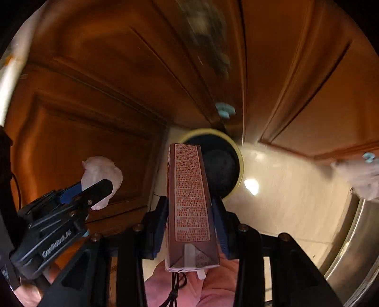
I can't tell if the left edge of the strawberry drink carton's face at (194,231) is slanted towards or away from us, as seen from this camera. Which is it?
towards
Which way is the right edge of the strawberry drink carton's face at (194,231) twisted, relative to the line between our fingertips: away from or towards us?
away
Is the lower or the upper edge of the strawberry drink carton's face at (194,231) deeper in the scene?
upper
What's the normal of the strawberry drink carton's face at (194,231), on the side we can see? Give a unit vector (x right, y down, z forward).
(0.17, -0.78, -0.60)
